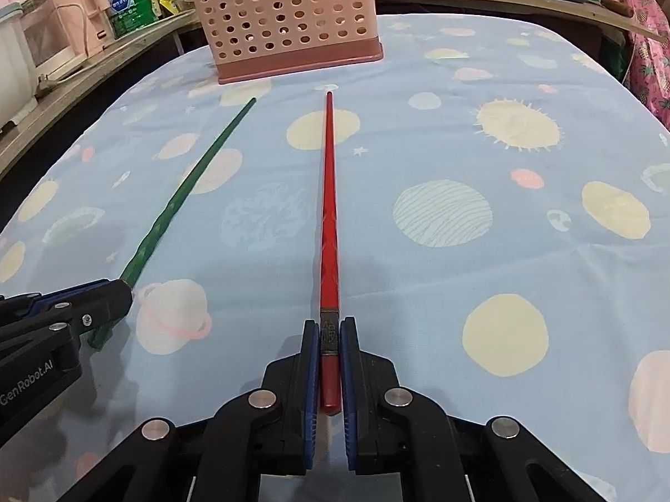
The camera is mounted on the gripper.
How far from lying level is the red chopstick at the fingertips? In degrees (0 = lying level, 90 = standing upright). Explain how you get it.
Ends: upper (329, 91); lower (329, 416)
Axis, lower to upper (right, down, forward): [-0.01, -0.75, 0.66]
Up: [-0.16, -0.63, -0.76]
Result: 2°

